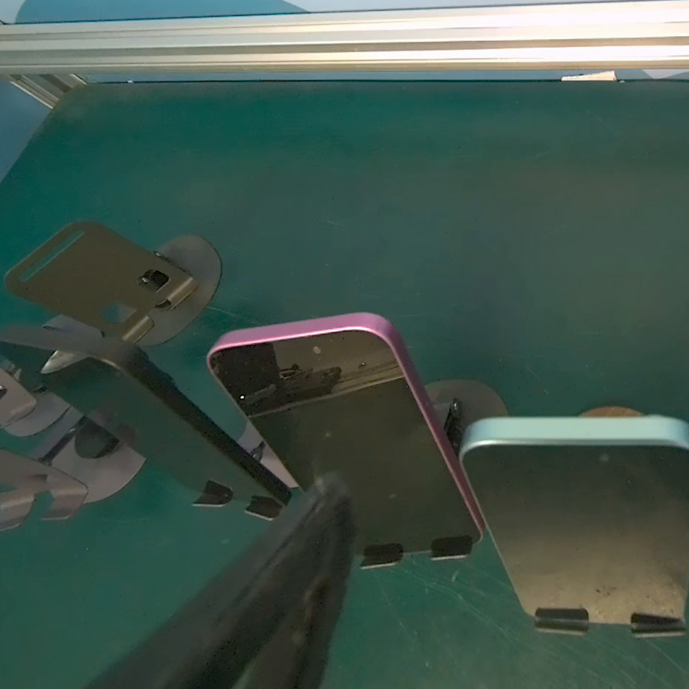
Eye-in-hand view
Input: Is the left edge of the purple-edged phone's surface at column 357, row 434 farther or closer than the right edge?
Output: farther
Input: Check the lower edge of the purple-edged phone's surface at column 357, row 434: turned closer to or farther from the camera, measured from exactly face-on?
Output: farther from the camera
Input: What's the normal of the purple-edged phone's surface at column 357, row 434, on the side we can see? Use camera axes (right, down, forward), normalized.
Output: x=-0.30, y=0.71, z=-0.63
